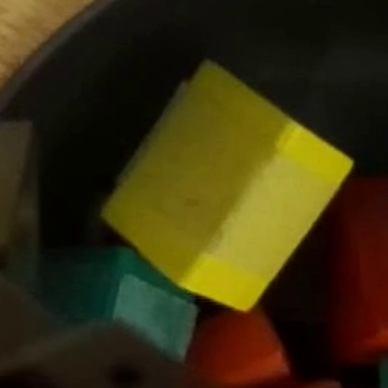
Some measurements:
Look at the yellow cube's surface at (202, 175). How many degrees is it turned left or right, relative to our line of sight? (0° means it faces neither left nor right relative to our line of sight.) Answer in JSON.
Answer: {"direction": "left", "degrees": 25}
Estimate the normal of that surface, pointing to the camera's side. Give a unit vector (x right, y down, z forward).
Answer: x=-0.43, y=-0.08, z=-0.90
